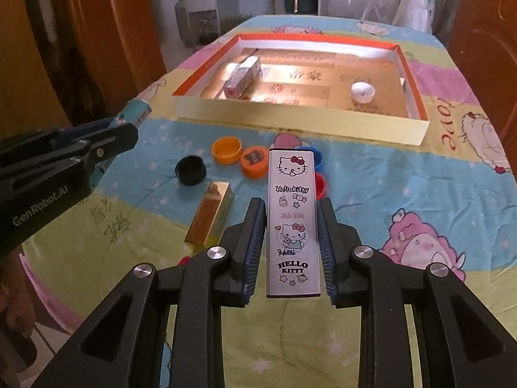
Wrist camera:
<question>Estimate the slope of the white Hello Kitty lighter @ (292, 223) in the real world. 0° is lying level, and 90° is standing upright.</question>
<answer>14 degrees</answer>
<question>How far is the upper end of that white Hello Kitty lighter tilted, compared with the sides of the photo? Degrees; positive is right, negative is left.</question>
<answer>-1</answer>
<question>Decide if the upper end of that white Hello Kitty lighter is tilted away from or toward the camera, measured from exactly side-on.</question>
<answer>away</answer>
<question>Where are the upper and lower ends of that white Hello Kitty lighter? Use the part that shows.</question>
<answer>(291, 148) and (294, 297)</answer>
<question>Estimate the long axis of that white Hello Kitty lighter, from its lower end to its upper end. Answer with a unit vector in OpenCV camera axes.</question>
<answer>[0.05, -0.93, 0.37]</answer>
